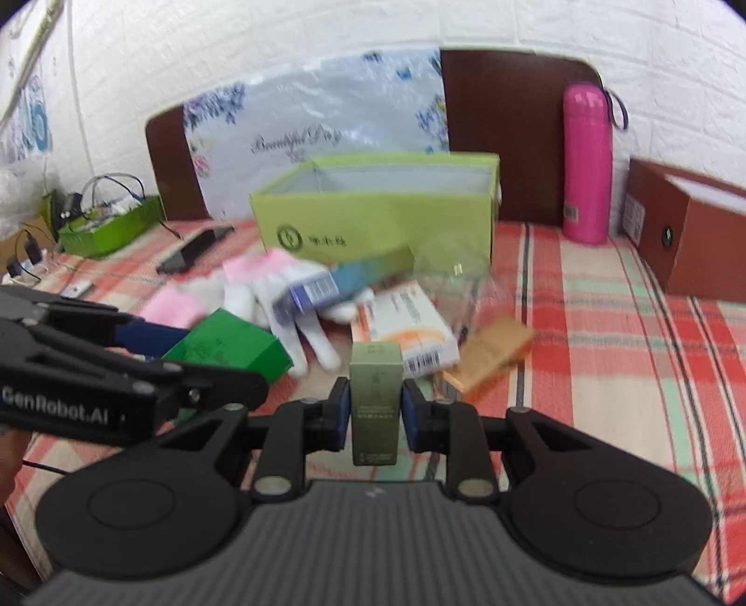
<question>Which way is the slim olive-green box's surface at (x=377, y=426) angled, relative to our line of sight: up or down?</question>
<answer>Down</answer>
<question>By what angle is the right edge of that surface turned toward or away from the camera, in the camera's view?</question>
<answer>Toward by 1°</answer>
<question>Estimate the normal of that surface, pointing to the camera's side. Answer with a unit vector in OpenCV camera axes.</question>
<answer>[-0.03, 0.15, -0.99]</answer>
